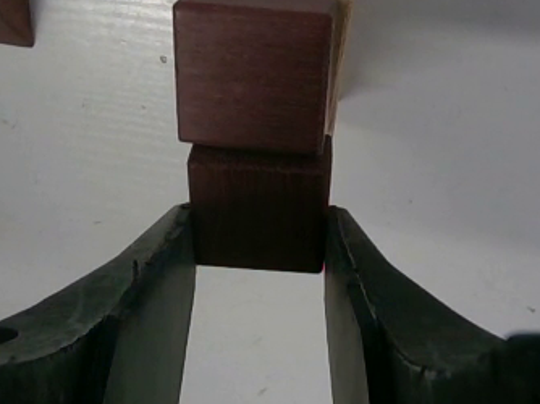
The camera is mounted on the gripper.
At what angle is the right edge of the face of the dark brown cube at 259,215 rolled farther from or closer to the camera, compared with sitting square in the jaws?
5° closer
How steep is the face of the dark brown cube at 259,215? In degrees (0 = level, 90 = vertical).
4°
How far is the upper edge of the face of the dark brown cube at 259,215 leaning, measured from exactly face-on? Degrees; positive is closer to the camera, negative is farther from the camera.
39
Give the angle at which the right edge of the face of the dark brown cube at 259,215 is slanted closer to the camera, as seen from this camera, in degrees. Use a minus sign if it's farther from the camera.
9
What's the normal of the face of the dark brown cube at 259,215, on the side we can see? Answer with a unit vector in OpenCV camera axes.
[-0.11, 0.61, -0.79]
